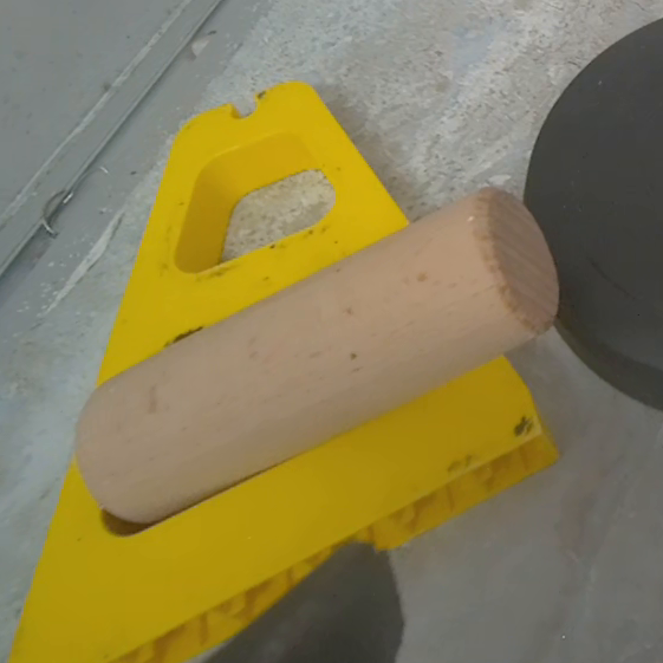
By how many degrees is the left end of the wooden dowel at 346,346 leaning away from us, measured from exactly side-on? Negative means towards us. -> 33
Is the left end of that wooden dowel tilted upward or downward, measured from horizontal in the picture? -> Down
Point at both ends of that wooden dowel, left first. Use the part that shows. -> 84,485 and 546,240
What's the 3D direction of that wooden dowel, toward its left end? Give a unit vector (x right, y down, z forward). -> x=-0.77, y=0.38, z=0.52
